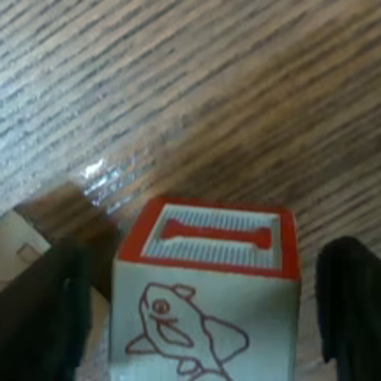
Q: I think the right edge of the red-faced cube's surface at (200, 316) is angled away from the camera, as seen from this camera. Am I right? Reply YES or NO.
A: NO
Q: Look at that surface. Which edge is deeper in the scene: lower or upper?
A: lower
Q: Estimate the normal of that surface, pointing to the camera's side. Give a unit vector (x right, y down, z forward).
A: [-0.17, 0.33, -0.93]
